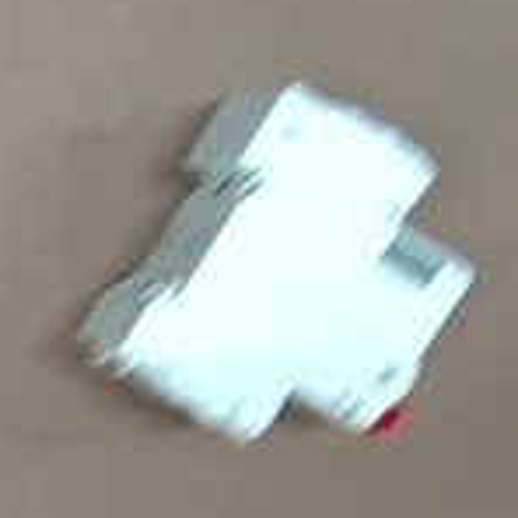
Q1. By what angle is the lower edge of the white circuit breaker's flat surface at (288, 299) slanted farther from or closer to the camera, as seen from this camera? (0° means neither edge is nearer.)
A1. farther by 5 deg

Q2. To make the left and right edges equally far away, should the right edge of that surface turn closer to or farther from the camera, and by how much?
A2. turn it closer to the camera by 26 deg

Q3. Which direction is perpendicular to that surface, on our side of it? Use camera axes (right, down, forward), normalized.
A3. x=0.42, y=0.05, z=-0.90

